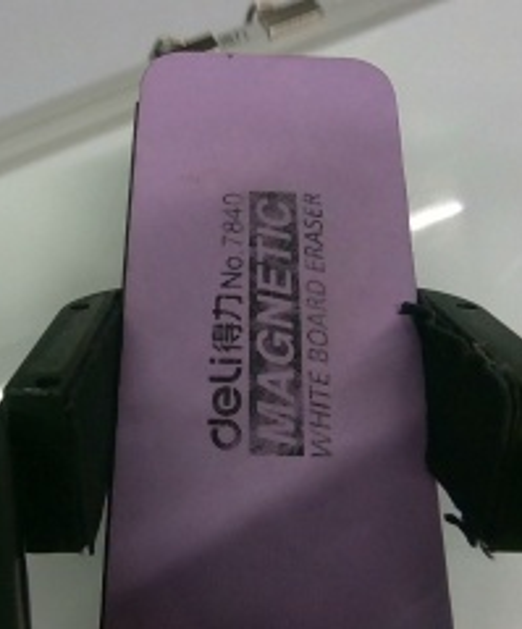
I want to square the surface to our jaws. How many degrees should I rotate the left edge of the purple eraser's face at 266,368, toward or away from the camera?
Turn it 2 degrees away from the camera
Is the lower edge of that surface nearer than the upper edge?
Yes
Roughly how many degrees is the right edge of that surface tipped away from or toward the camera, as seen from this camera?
7 degrees away from the camera
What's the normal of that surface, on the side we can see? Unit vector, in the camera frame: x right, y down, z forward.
(0.11, -0.33, -0.94)
